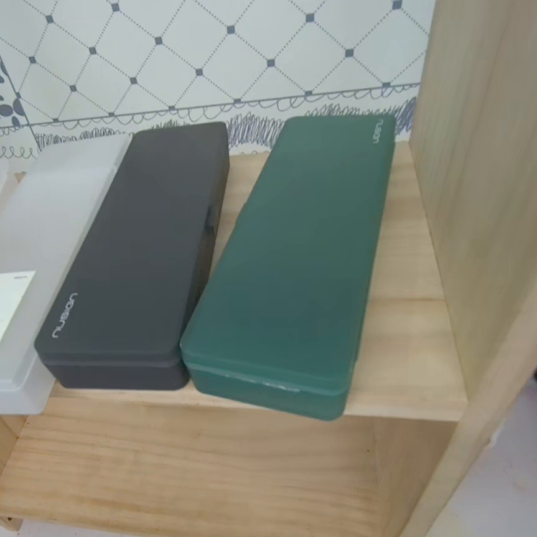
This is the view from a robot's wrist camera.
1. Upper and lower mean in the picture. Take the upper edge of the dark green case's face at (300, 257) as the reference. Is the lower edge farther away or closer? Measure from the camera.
Closer.
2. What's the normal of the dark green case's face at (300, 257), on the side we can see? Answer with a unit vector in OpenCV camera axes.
[-0.05, -0.76, -0.65]
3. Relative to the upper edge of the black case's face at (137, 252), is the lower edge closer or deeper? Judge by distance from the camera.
Closer.
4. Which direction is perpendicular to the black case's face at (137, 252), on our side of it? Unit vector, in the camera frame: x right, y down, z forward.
[-0.05, -0.77, -0.64]
